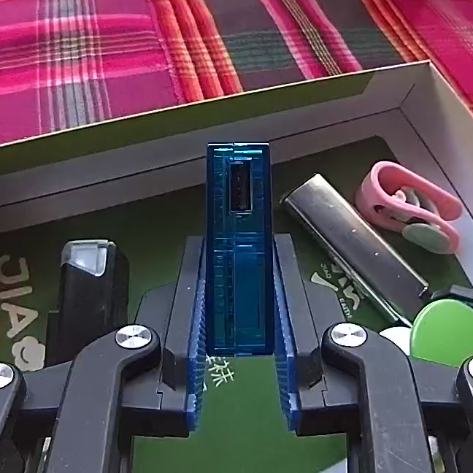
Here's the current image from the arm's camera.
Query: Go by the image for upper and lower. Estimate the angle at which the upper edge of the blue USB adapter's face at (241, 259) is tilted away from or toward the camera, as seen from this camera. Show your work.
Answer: Normal (right, down, forward): [0.16, 0.01, -0.99]
Result: 3° toward
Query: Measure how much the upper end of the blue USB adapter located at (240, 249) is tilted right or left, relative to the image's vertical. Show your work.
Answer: Ends: upper (238, 143); lower (242, 355)
Result: 1° left
